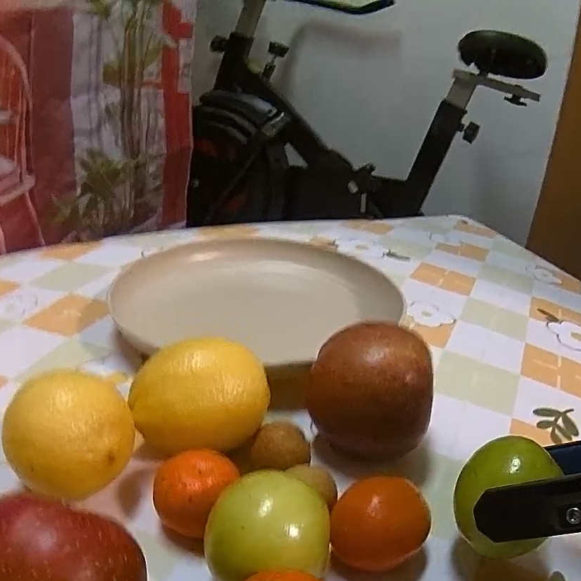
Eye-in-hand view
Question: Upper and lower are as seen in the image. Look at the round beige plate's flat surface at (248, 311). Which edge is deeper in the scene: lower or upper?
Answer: upper

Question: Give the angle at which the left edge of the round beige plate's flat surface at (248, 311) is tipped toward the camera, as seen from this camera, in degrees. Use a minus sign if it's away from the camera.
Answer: 6

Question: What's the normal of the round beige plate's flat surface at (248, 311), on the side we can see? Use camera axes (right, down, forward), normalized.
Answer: x=0.10, y=-0.89, z=-0.45

